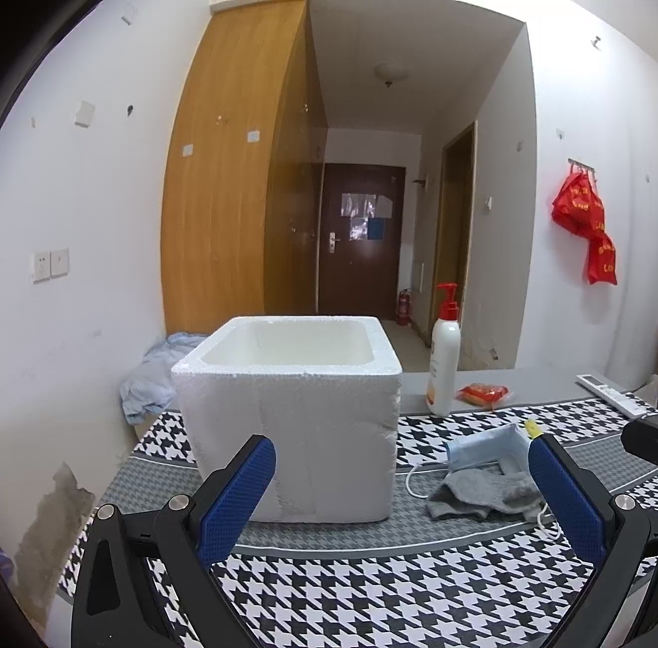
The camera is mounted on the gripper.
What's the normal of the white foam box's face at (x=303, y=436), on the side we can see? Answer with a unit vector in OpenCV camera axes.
[0.00, 0.25, -0.97]
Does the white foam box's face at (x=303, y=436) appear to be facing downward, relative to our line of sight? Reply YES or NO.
YES
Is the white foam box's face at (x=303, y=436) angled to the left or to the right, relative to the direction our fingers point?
to the right
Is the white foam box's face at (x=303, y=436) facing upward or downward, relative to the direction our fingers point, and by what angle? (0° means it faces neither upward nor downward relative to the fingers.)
4 degrees downward
